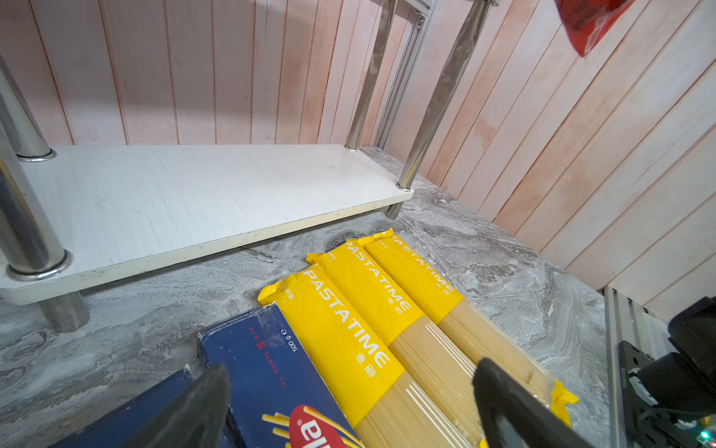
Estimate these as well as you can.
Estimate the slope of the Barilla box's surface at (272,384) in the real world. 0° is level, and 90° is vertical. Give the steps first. Normal (right, down, forward): (0.29, -0.81, -0.51)
Up: (0.31, -0.78, -0.54)
Result: 3 degrees
